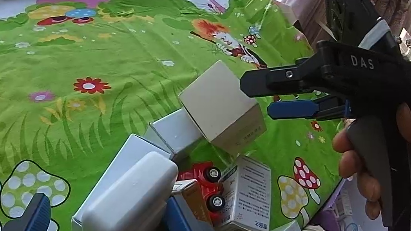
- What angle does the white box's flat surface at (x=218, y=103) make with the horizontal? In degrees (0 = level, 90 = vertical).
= 53 deg
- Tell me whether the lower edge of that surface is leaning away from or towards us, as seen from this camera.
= towards
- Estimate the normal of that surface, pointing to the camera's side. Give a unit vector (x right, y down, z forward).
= x=-0.31, y=-0.27, z=-0.91
